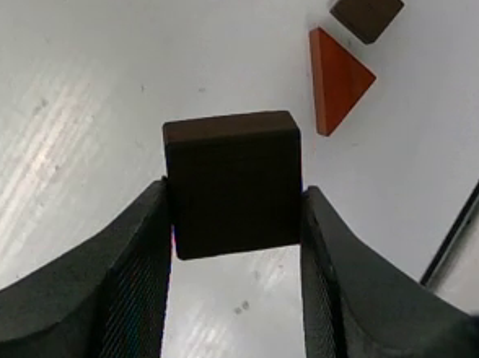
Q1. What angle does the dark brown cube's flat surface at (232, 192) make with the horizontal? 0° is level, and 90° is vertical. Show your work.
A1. Normal (right, down, forward): (0.08, 0.42, -0.90)
Up: (0.07, 0.13, -0.99)
Result: 17°.

